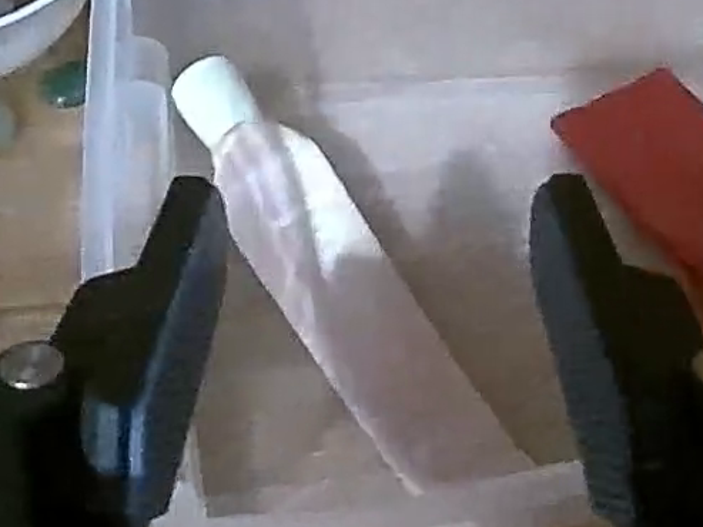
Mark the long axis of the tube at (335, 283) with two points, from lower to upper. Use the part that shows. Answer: (483, 497) and (198, 60)
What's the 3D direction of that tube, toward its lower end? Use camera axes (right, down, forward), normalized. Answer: (0.52, 0.80, -0.28)
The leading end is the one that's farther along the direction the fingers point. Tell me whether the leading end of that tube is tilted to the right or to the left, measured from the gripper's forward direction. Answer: Left.
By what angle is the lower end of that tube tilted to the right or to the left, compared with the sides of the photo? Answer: Right by 33 degrees.
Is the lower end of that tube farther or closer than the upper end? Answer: Closer.
